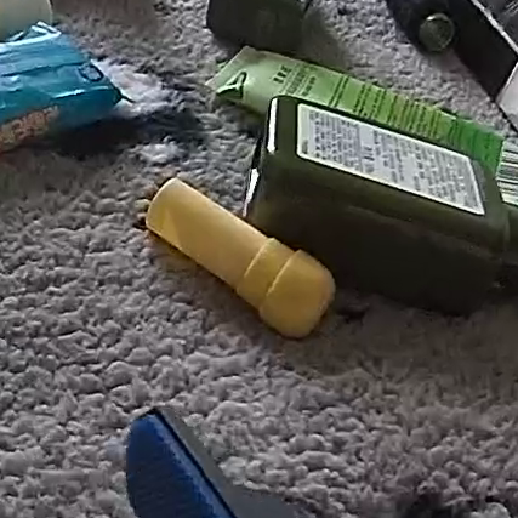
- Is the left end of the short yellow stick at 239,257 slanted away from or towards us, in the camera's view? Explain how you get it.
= Ends: left 152,198; right 324,317
Axis, right to left (right, down, forward): (-0.82, -0.53, 0.21)
Result: Away.
